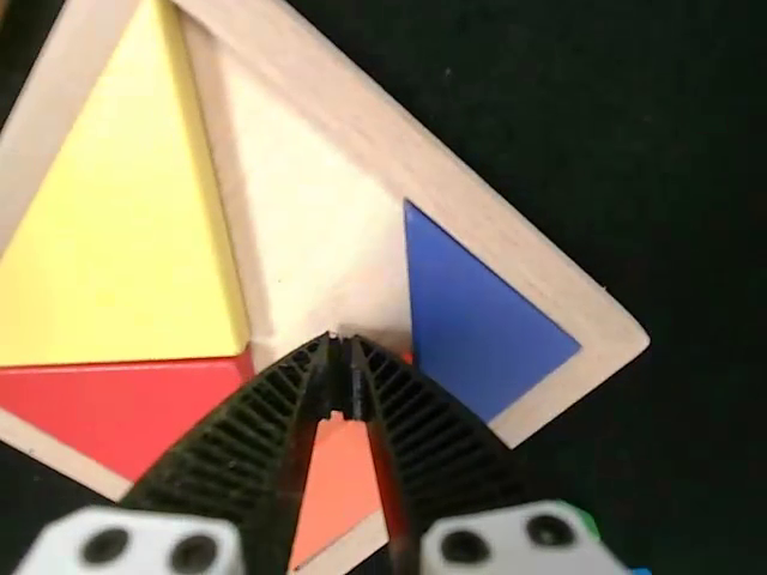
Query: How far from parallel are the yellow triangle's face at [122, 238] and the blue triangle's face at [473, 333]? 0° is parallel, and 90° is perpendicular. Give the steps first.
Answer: Normal (right, down, forward): [-0.03, 0.47, -0.88]
Other normal: [-0.07, 0.48, -0.88]
Result: 3 degrees
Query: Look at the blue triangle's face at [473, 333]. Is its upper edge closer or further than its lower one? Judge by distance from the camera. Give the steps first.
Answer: Normal (right, down, forward): [-0.07, 0.48, -0.88]
Result: Closer
